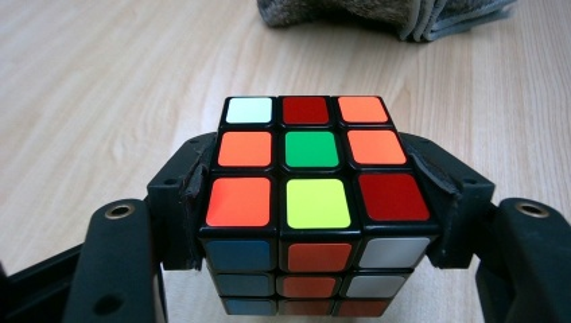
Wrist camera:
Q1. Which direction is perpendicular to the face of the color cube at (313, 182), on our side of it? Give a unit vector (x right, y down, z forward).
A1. [-0.01, -0.66, -0.75]

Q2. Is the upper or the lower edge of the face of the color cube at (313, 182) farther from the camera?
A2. upper

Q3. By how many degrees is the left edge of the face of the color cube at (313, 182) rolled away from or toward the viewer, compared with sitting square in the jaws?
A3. 0 degrees

